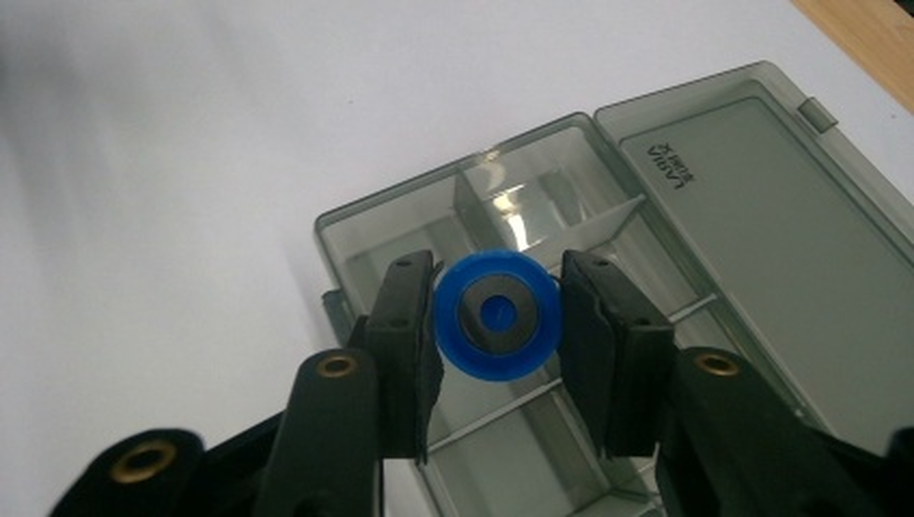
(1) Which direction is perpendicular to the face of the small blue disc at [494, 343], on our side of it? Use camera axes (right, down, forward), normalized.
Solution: (0.05, 0.05, -1.00)
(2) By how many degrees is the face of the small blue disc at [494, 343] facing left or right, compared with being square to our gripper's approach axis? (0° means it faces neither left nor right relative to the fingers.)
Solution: Right by 3 deg.
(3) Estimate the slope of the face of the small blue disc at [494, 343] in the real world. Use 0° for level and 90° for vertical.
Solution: 25 deg.
